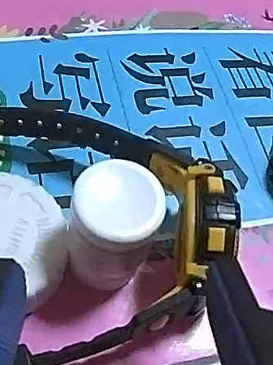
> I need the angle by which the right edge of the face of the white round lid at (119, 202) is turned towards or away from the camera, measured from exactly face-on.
9° away
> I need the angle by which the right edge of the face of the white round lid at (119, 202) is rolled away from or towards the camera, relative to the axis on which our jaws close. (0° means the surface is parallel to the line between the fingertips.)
7° away
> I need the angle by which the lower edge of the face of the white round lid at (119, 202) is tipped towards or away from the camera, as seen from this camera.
26° towards
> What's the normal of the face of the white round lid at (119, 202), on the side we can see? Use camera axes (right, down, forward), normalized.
(0.17, -0.47, -0.87)
